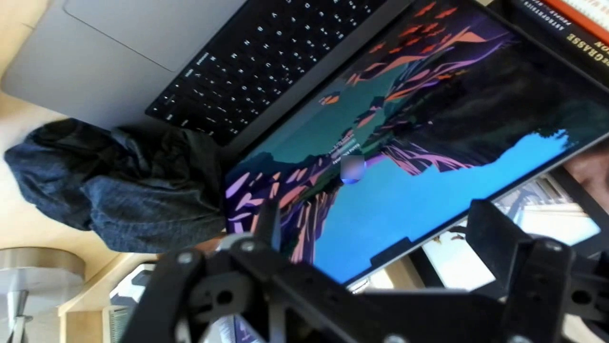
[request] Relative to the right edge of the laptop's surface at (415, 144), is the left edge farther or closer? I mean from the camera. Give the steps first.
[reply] Normal (right, down, forward): x=-0.63, y=-0.44, z=-0.64
Result: Farther
